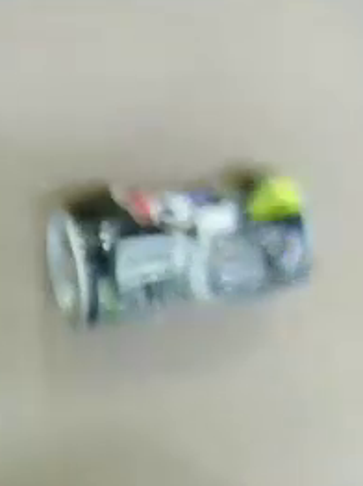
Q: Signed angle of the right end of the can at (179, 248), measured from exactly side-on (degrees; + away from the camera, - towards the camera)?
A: 27
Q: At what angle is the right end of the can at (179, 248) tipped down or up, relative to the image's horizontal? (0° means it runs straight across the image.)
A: 7 deg up
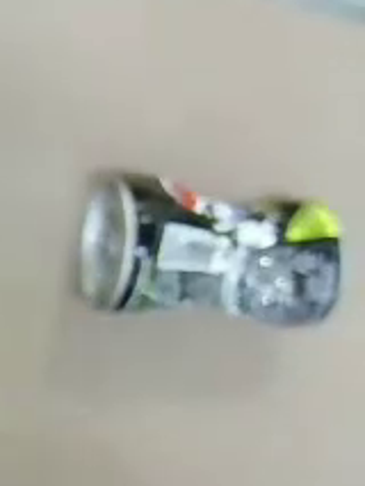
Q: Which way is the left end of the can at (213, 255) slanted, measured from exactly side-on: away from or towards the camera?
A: Towards
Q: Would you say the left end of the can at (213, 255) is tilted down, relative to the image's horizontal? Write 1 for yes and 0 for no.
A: 0
